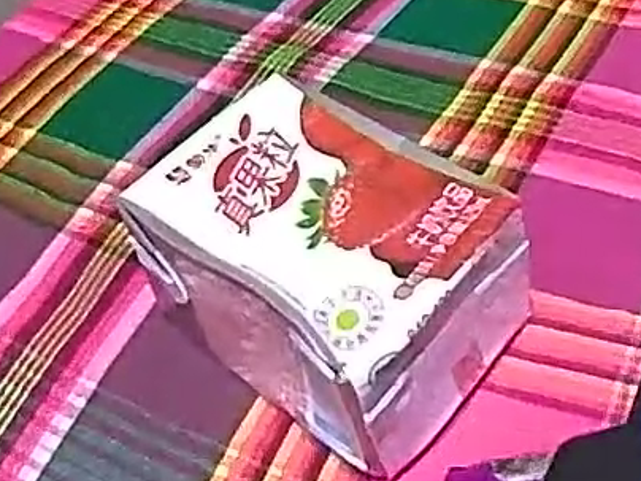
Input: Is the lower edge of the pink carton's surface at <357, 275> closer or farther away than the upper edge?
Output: Closer.
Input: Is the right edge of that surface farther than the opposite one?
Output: No.
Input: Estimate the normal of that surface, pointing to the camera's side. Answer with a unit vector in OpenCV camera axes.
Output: x=-0.21, y=-0.63, z=-0.75
